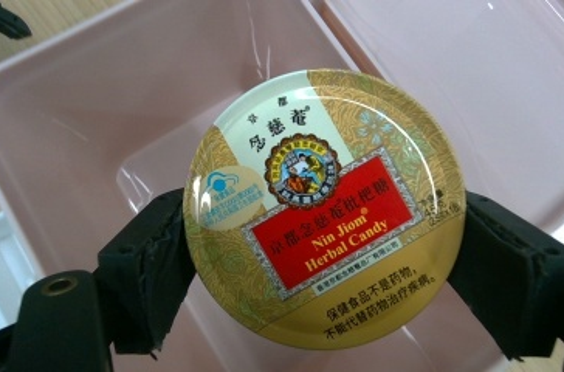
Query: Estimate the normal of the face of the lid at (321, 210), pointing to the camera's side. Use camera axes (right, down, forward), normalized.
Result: [-0.01, 0.00, -1.00]
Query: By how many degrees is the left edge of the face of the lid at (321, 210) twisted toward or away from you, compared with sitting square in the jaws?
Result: 0 degrees
